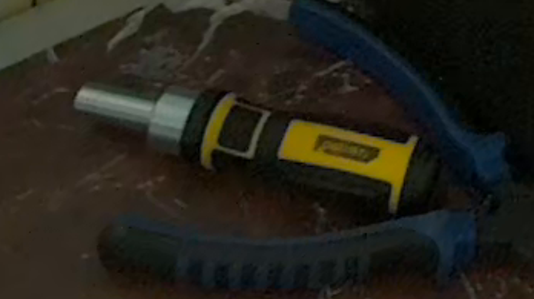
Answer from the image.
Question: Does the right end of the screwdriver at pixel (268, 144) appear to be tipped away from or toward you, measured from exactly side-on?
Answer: toward

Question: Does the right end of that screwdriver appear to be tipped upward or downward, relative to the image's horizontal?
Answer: down

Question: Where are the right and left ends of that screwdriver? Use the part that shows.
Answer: (435, 187) and (77, 95)

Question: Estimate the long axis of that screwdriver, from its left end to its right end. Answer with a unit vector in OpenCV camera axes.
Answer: x=0.91, y=0.28, z=-0.31

